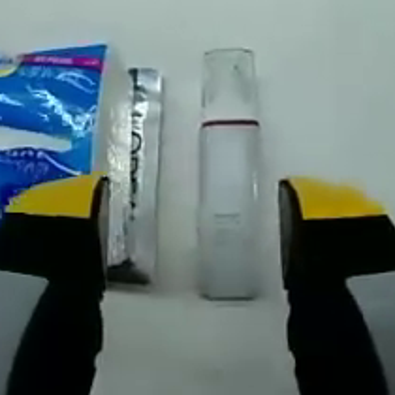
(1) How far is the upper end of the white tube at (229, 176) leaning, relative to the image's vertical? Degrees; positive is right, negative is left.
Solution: 2
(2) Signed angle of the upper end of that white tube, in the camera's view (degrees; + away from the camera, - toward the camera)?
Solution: 6
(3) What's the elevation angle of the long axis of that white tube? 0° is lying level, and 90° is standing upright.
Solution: 6°.
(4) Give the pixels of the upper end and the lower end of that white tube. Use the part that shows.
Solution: (232, 49) and (223, 300)
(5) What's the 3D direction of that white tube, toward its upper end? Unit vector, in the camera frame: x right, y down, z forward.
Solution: (0.05, -1.00, 0.03)
